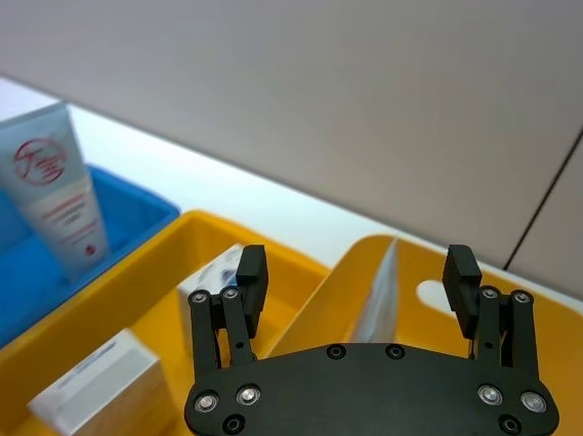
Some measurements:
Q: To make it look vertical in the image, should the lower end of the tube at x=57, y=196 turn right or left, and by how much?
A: Turn it left by 25°
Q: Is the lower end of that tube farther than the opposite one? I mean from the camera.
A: Yes
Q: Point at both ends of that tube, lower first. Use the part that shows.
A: x=93, y=273 and x=17, y=109
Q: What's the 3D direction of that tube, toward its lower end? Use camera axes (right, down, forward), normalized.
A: [0.02, 0.81, 0.58]
